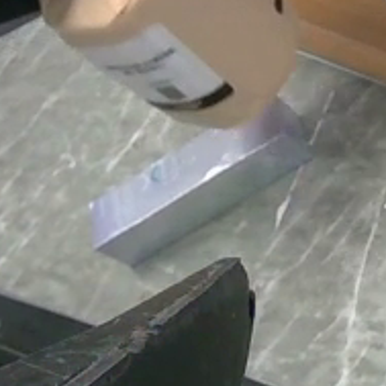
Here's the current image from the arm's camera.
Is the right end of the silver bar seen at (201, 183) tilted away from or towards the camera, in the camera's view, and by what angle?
towards the camera by 25°
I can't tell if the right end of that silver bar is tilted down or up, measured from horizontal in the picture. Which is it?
up
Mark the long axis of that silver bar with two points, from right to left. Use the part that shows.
(305, 130) and (90, 241)
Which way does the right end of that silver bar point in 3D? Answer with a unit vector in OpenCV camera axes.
[0.80, -0.43, -0.43]
